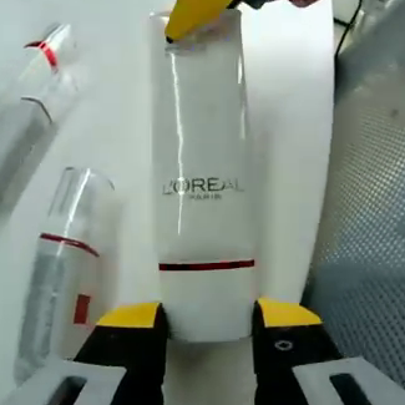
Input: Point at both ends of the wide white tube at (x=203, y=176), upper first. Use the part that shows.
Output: (x=197, y=11) and (x=209, y=341)
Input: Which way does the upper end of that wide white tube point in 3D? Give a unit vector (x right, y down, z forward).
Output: [-0.03, -0.99, 0.09]
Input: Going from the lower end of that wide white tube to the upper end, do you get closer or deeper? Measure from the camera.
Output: Deeper
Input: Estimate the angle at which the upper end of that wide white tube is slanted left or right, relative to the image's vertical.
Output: Left by 2 deg
